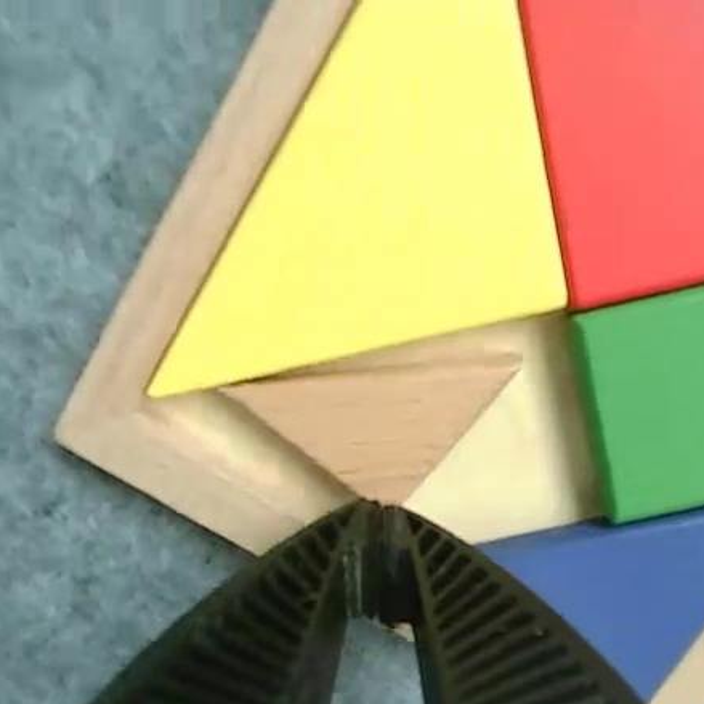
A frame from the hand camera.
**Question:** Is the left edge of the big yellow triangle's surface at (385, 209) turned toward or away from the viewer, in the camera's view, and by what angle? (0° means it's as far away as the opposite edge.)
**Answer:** Away by 4°.

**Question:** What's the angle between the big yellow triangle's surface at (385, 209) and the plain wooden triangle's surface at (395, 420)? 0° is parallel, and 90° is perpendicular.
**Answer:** 5°.

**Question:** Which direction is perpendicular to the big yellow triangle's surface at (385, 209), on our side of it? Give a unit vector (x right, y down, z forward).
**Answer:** [-0.12, 0.20, -0.97]

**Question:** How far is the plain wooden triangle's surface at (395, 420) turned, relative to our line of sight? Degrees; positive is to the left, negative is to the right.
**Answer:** 1

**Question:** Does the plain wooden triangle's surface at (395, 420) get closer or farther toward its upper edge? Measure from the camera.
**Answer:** Closer.

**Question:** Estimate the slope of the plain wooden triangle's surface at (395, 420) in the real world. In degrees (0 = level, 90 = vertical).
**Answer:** 4°.

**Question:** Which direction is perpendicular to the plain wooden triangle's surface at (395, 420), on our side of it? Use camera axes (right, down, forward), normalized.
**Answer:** [-0.07, 0.13, -0.99]

